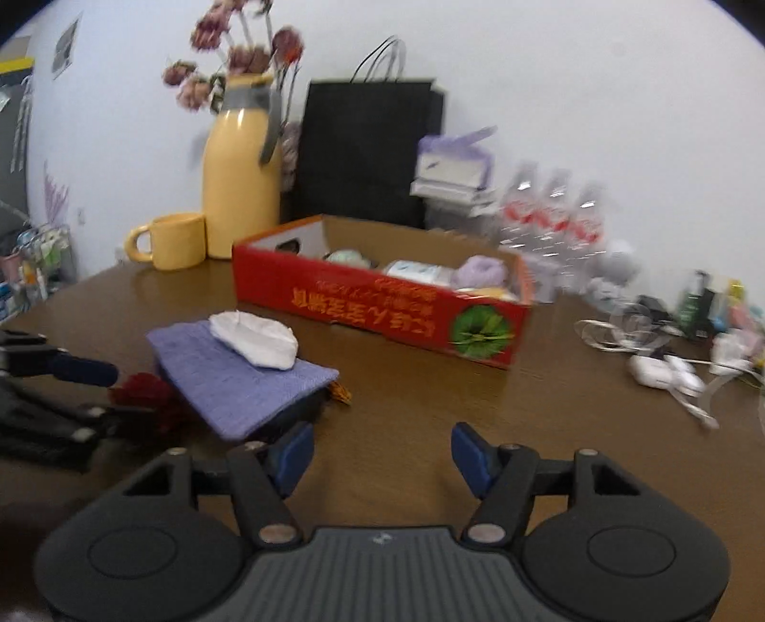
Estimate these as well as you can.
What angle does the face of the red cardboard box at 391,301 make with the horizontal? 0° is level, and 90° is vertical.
88 degrees.
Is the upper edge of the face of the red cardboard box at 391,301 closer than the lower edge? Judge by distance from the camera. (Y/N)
Y
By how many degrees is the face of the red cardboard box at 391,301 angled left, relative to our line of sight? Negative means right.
19
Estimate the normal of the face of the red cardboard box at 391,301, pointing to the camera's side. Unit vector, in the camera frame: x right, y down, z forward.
(-0.33, 0.40, -0.86)
